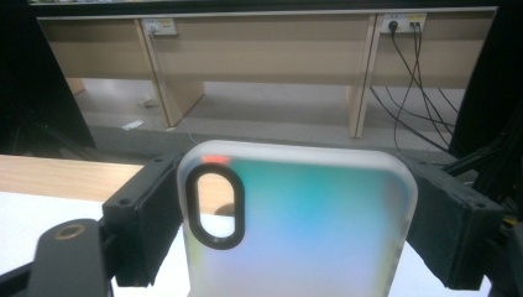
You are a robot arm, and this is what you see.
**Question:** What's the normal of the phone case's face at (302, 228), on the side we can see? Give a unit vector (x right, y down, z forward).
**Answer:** x=-0.08, y=0.35, z=-0.93

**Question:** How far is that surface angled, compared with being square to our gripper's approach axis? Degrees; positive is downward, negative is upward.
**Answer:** 2

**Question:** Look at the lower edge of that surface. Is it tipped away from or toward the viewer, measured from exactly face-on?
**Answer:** away

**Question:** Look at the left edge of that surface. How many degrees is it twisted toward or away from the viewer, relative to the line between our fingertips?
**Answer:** 5° away

